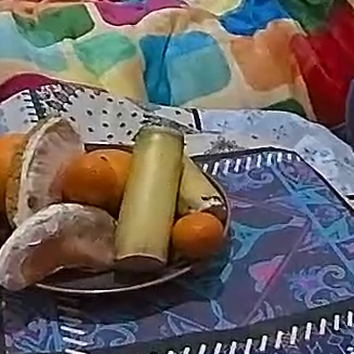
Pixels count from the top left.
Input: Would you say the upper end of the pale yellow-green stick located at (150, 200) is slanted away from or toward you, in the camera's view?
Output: Away from me.
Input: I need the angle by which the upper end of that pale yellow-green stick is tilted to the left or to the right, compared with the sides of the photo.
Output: 10° to the right.
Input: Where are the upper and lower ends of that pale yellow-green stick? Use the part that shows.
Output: (163, 121) and (136, 278)
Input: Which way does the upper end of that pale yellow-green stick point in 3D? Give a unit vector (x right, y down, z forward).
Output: (0.10, -0.84, 0.53)
